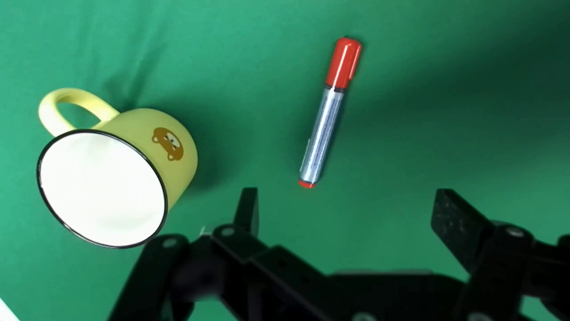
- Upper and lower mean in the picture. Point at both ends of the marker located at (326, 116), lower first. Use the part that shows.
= (305, 187) and (350, 38)
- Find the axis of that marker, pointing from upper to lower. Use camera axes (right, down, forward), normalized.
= [-0.23, 0.88, 0.41]
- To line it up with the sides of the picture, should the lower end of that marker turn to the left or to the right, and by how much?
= turn it right by 17°
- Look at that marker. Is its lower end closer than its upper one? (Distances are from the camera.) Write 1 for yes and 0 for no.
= 0
